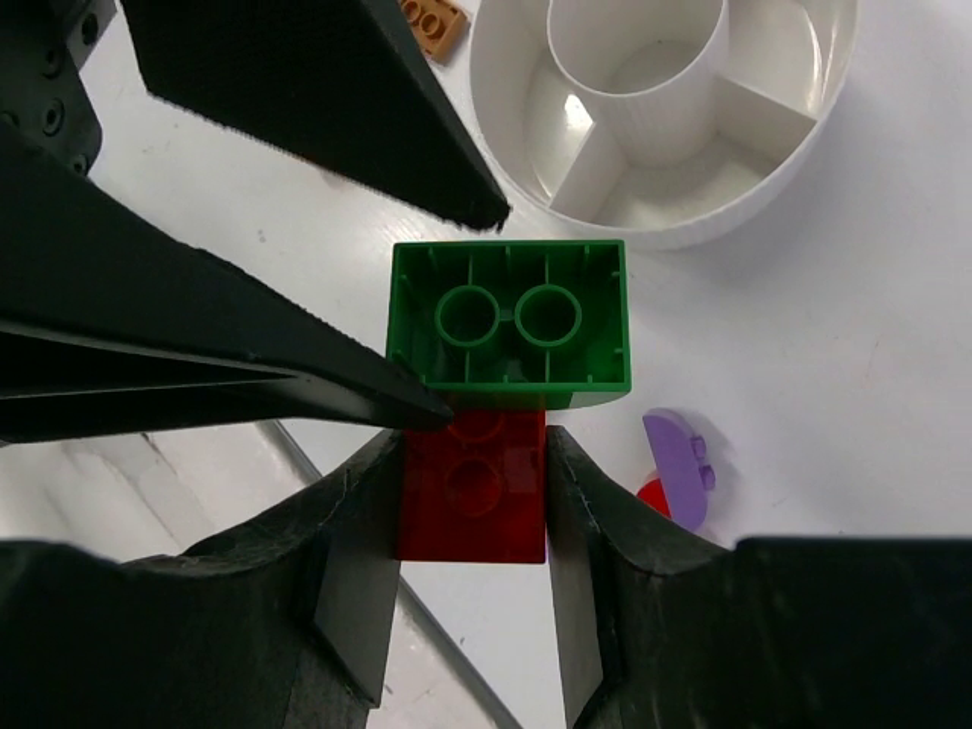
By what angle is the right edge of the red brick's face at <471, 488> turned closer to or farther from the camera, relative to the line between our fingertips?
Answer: 2° closer
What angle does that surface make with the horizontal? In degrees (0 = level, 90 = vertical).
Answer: 27°
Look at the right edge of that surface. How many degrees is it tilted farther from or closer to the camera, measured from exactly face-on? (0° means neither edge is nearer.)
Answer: 5° closer
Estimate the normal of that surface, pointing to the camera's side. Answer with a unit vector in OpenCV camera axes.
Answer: x=-0.06, y=-0.30, z=-0.95
